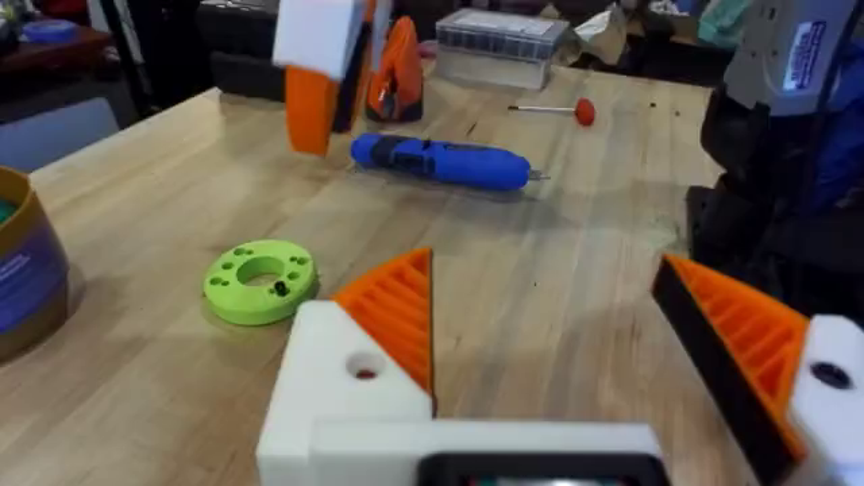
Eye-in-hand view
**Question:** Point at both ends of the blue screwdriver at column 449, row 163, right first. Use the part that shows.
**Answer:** column 546, row 180 and column 351, row 146

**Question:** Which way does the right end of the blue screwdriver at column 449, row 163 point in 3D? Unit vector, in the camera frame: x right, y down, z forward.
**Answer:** [0.95, 0.21, -0.25]

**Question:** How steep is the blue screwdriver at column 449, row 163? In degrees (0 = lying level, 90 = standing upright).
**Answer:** 1°

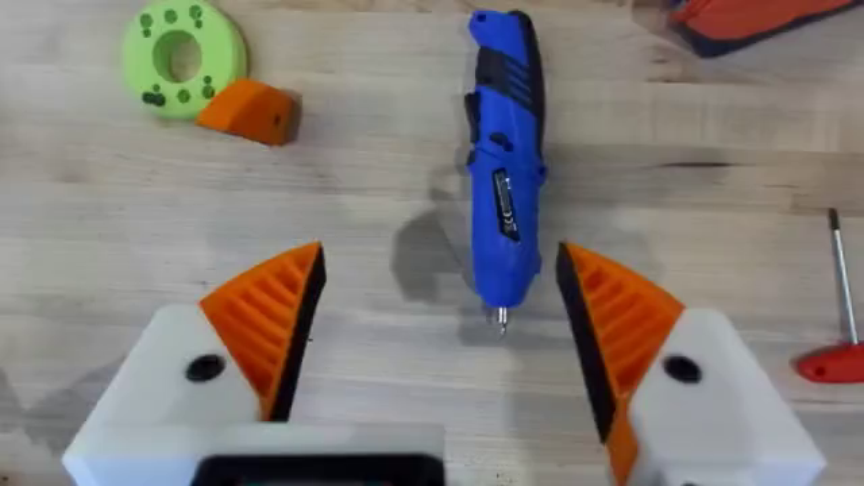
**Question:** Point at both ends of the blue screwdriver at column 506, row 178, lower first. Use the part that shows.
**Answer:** column 504, row 334 and column 508, row 9

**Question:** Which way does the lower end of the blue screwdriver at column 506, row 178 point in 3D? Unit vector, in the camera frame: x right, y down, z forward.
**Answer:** [-0.01, 1.00, 0.06]

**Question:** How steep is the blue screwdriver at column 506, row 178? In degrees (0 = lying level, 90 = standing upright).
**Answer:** 3°

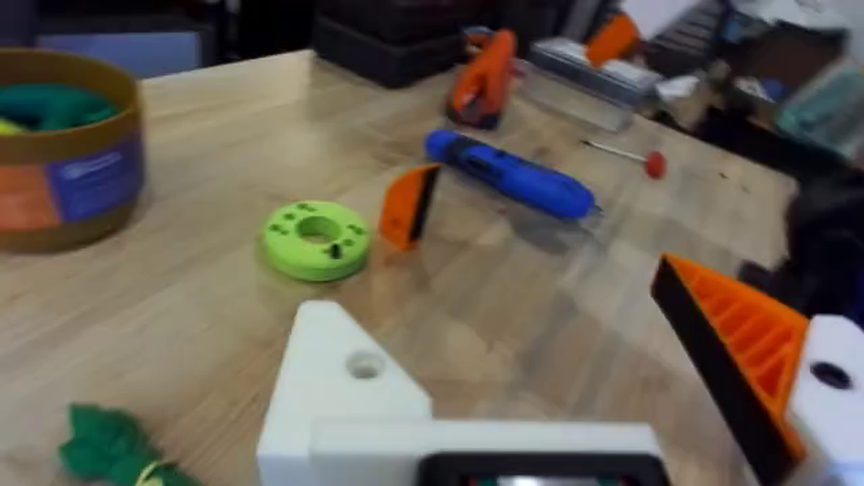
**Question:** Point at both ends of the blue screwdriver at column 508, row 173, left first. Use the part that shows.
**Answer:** column 426, row 137 and column 592, row 210

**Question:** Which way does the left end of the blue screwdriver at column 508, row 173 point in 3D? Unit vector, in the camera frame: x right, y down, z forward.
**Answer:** [-0.85, -0.44, 0.30]

